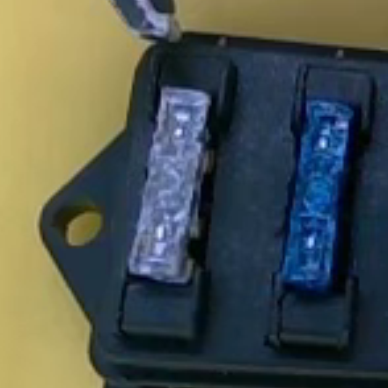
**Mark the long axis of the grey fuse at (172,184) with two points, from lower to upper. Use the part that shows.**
(157,281) and (187,89)

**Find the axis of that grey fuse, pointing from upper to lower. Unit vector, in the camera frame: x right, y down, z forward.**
(-0.13, 0.96, -0.24)

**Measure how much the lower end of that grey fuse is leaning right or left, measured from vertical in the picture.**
9° left

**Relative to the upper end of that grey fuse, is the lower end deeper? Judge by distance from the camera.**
no

